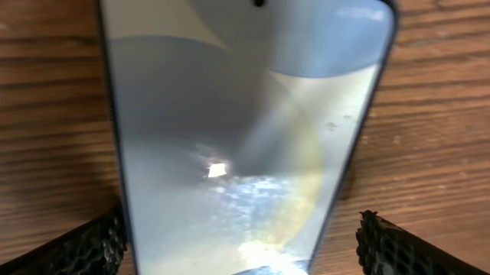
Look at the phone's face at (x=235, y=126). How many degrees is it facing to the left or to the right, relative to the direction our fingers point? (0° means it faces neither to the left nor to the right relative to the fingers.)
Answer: Right by 8 deg.
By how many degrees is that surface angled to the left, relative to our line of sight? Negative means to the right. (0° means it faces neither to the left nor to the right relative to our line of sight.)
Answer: -6
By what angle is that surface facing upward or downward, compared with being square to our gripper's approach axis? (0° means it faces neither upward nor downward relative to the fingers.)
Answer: Down by 2 deg.
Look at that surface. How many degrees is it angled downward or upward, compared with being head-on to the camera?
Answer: Down by 25 deg.
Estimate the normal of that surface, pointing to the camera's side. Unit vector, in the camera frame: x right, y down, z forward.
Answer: (0.13, 0.47, -0.88)
